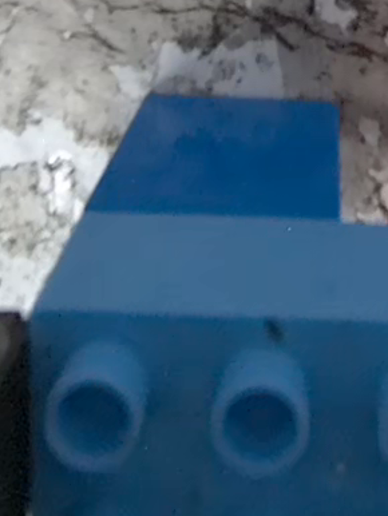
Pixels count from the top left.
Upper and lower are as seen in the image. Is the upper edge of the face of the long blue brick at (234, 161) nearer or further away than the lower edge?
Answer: Further away
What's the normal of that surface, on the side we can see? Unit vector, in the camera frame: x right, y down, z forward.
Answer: x=0.02, y=-0.87, z=-0.49
